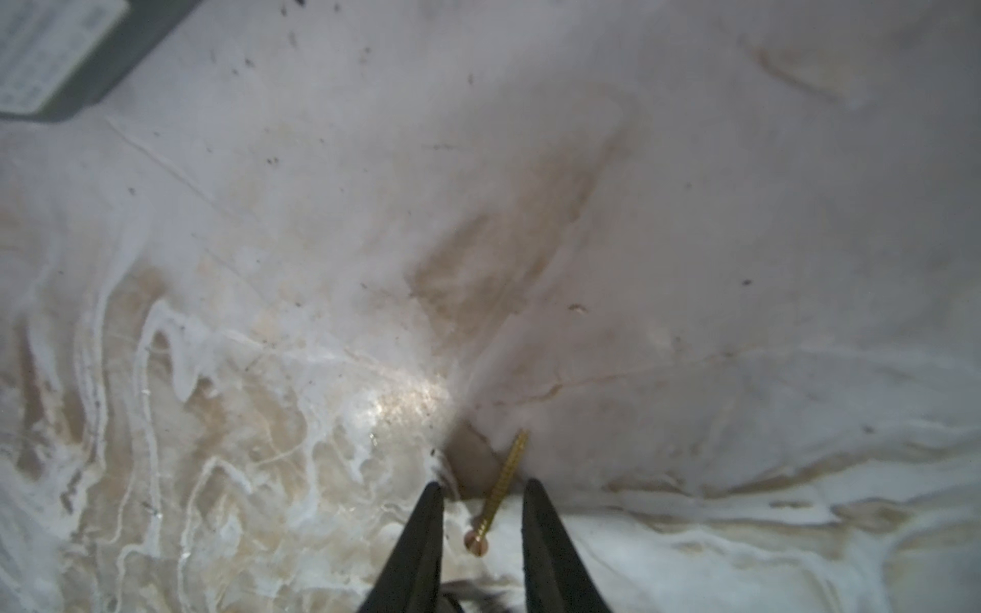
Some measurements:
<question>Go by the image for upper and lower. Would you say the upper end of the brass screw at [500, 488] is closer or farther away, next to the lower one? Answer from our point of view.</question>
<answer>Closer</answer>
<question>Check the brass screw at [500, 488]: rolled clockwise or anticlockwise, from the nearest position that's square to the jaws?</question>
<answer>Clockwise</answer>
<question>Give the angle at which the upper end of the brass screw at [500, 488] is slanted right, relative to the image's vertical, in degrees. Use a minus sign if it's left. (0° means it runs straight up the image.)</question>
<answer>25</answer>
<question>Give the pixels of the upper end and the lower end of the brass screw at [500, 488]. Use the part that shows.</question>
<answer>[526, 431] and [470, 552]</answer>
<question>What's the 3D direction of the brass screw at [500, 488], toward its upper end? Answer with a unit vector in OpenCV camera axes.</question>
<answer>x=0.34, y=-0.88, z=-0.34</answer>
